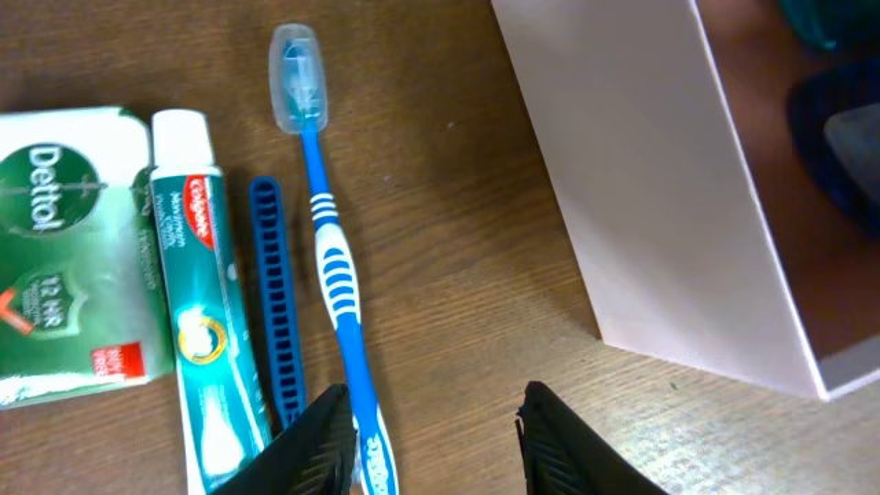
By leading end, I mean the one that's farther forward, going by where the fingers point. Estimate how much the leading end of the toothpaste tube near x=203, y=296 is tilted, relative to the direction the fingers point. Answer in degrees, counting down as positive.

-66

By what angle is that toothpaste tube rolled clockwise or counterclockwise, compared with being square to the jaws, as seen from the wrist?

8° counterclockwise.

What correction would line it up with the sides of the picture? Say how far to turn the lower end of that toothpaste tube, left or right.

Turn it 8° left.

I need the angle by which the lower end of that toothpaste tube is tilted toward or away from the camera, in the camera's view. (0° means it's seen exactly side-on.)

5° away.

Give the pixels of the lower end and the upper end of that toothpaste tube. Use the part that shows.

x=232, y=485 and x=176, y=110

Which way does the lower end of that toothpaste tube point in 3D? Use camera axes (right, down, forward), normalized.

[0.12, 0.99, 0.04]

